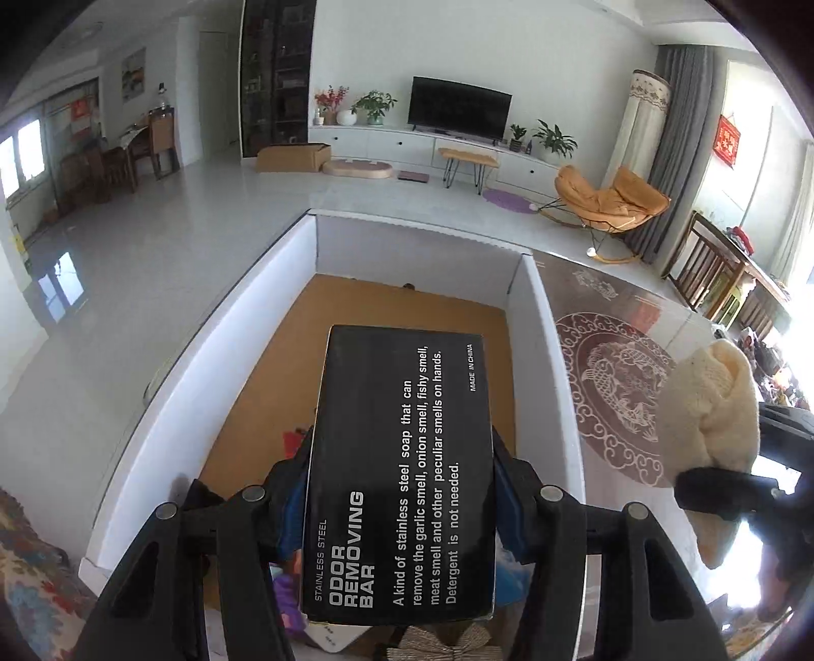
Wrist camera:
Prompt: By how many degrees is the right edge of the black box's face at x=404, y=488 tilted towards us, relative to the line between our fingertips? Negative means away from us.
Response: -1

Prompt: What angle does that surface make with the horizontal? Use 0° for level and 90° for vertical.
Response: 13 deg

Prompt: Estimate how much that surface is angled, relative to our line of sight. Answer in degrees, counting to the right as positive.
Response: 3

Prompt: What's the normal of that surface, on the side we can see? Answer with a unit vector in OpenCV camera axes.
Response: x=0.06, y=-0.56, z=-0.83

